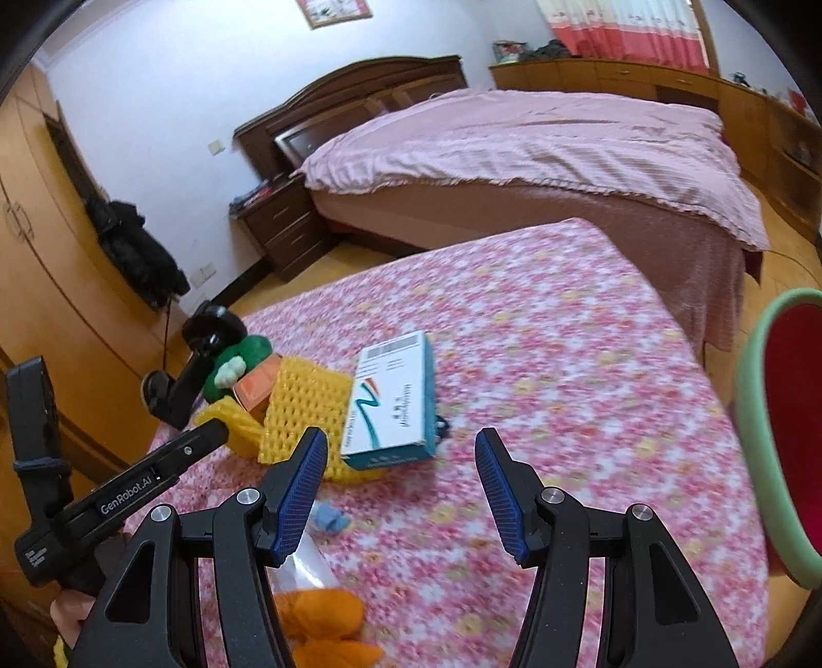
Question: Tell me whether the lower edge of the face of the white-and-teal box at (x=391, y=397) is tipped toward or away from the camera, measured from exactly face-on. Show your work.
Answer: Normal (right, down, forward): x=-0.40, y=-0.72, z=-0.57
Result: Toward the camera.

